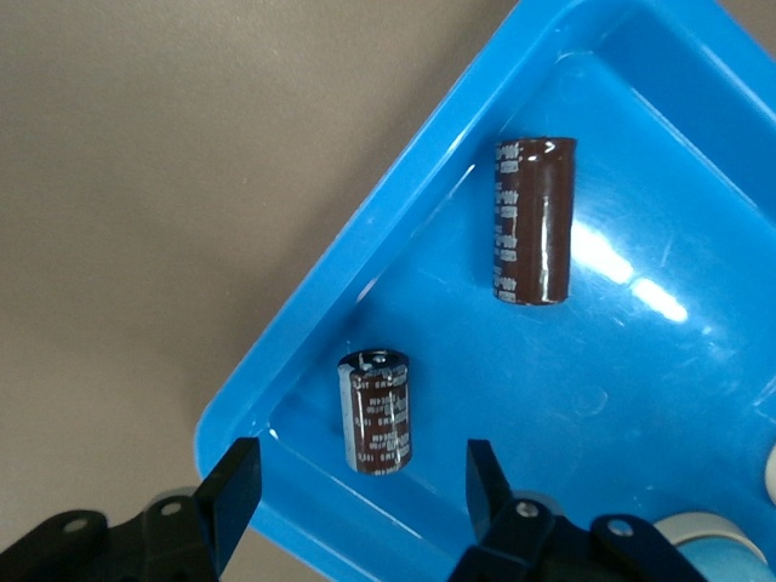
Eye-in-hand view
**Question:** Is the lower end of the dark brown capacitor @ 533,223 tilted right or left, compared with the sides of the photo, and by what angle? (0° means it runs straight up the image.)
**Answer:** 1 degree left

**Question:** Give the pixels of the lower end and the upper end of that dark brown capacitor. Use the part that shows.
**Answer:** 532,304 and 535,138

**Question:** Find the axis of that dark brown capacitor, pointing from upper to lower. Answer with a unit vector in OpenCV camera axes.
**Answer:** x=0.05, y=0.97, z=0.23

